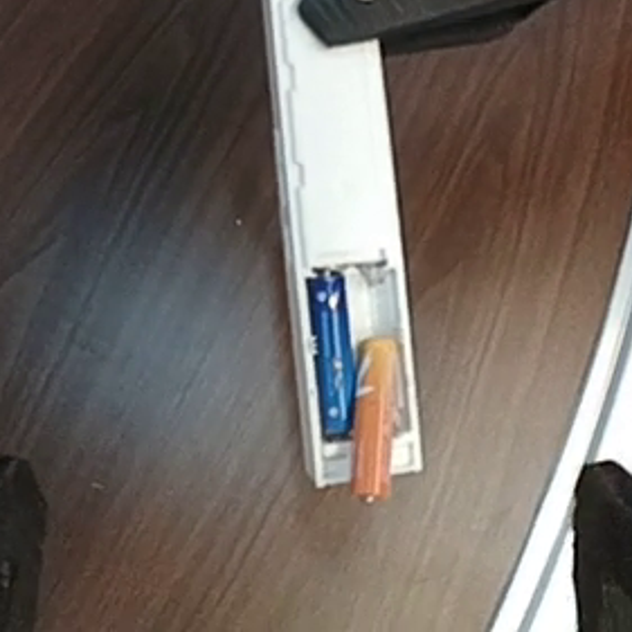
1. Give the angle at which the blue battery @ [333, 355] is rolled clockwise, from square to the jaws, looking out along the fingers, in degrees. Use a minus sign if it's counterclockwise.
-6
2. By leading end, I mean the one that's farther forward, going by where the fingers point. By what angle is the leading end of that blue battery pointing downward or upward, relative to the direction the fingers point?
54 degrees up
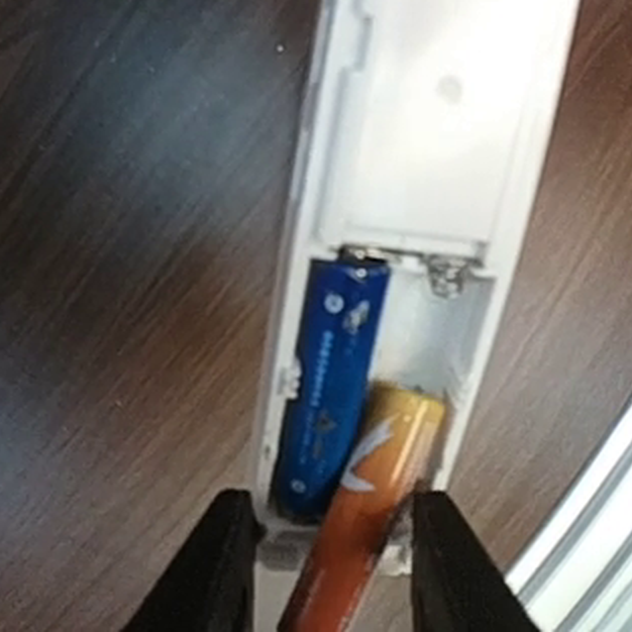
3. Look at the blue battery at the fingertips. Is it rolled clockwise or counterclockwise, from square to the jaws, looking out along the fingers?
CW
